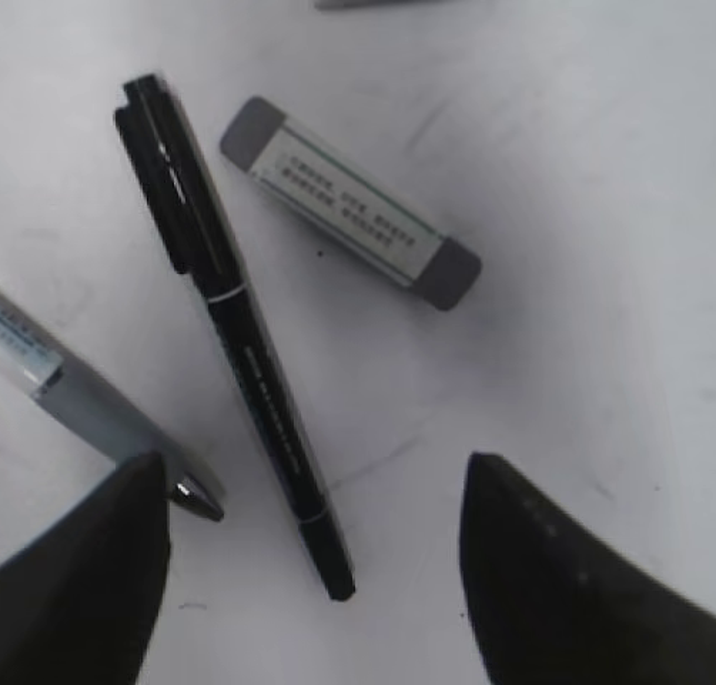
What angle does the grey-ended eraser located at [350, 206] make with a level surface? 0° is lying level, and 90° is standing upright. 4°
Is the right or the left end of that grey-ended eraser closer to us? The left end
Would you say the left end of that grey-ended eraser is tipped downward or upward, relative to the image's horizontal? Upward
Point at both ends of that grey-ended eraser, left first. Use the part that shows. [231, 121] and [467, 290]
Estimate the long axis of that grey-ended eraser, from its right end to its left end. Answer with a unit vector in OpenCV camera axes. [-0.80, -0.54, -0.26]
